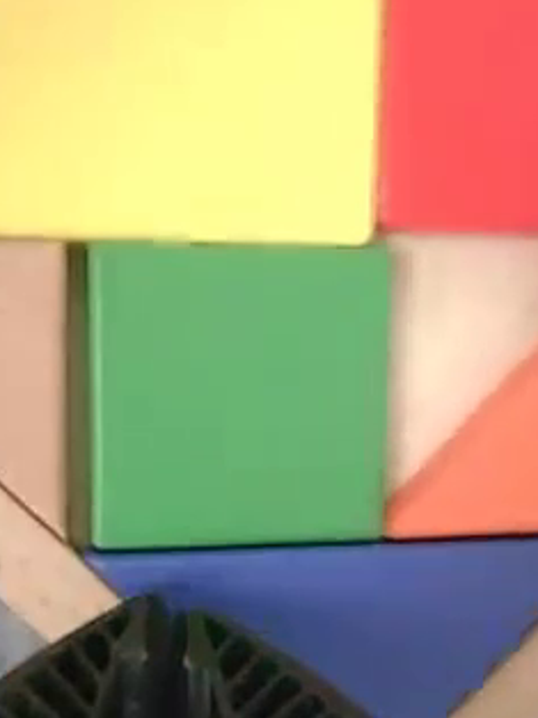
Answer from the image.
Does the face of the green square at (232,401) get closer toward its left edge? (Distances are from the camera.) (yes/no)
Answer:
Yes
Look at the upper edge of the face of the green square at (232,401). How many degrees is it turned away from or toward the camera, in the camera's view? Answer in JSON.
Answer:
{"direction": "toward", "degrees": 4}
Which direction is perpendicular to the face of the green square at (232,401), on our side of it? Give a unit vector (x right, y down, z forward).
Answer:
[0.21, 0.03, -0.98]
